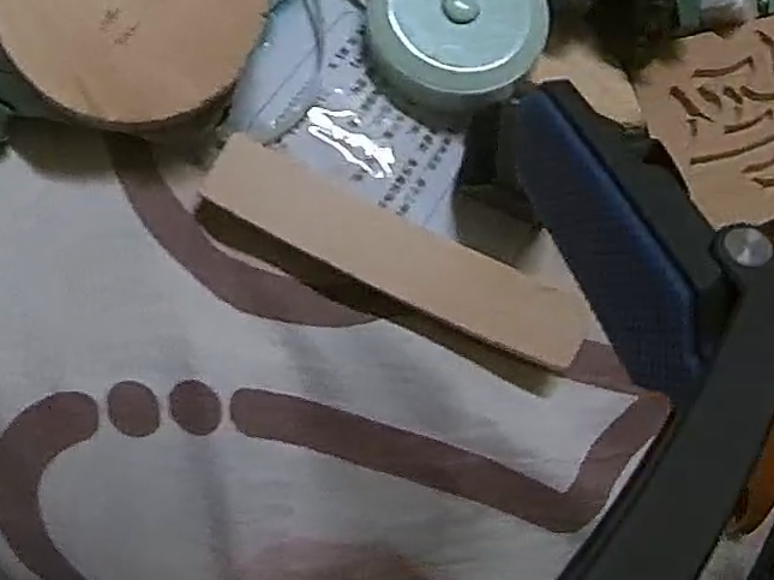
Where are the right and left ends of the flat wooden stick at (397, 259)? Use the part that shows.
(582, 342) and (215, 162)
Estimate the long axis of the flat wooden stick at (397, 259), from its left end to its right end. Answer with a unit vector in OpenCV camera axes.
(0.87, 0.47, 0.13)
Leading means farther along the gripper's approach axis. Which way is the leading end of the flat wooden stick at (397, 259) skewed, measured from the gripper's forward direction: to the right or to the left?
to the left
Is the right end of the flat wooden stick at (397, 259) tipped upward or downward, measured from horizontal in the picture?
downward
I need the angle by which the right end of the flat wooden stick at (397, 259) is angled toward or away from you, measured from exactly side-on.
away from me by 7 degrees
